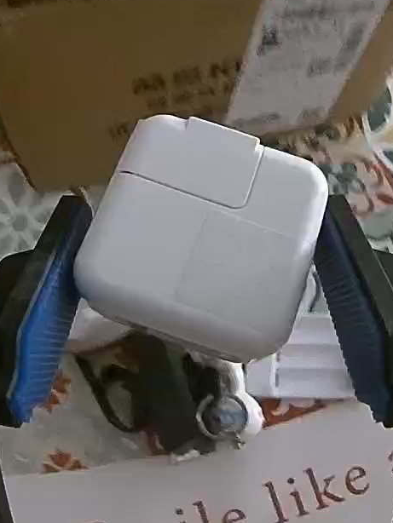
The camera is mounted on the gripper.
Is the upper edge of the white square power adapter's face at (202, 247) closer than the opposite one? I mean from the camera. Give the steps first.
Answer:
Normal (right, down, forward): (0.05, -0.20, -0.98)
Result: no
